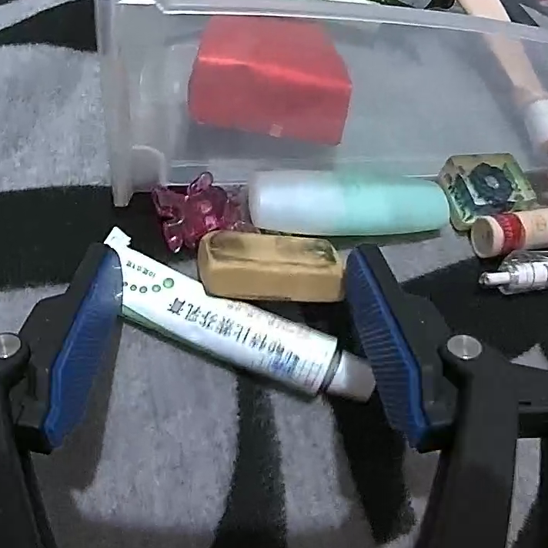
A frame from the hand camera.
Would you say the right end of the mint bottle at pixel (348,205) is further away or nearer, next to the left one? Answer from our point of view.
further away
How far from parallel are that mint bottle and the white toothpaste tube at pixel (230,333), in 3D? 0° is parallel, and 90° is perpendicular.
28 degrees
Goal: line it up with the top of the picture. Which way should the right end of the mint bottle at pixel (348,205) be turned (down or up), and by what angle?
turn it 2 degrees up
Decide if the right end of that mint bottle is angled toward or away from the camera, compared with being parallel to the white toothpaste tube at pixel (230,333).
away from the camera
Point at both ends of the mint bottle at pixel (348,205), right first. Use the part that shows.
(448,207) and (248,200)
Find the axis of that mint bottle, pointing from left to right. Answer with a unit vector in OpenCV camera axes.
(0.96, 0.01, 0.30)
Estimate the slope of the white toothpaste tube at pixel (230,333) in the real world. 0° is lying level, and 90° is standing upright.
0 degrees
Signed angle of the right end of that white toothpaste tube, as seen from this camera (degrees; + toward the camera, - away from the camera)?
2
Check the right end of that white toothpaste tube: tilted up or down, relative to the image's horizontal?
down
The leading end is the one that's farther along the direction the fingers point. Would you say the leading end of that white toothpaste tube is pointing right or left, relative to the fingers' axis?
left
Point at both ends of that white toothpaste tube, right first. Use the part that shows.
(374,387) and (91,266)
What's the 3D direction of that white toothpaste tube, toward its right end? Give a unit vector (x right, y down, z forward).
(0.92, 0.39, 0.00)
